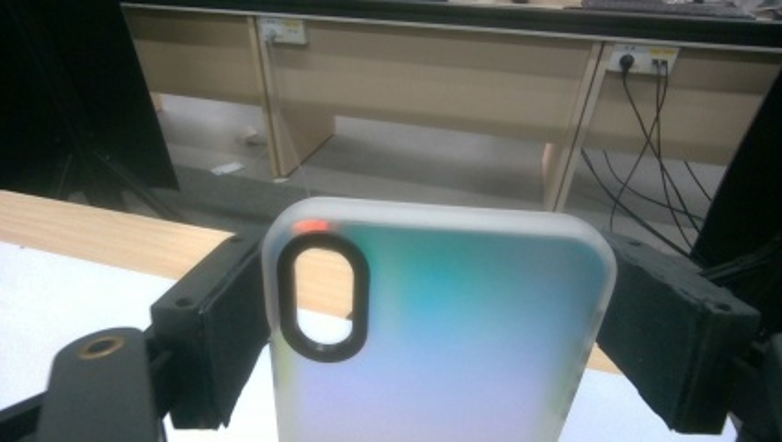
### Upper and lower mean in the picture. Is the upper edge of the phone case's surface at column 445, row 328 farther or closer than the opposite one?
closer

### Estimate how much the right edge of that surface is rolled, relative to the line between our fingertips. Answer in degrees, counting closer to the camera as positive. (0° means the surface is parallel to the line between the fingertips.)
1

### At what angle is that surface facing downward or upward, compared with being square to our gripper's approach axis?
down by 3 degrees

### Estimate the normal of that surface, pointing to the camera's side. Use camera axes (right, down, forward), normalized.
[-0.01, 0.36, -0.93]

